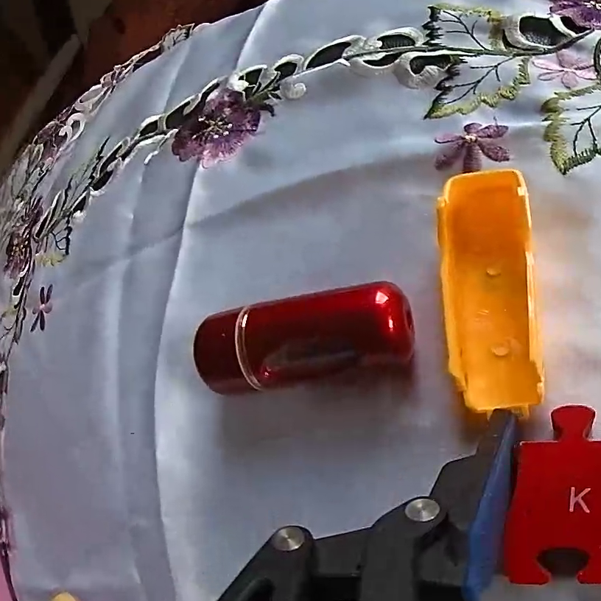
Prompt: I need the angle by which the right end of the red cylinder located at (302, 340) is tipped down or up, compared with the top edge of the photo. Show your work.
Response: Ends: right (412, 316); left (195, 364)
Result: 12° up

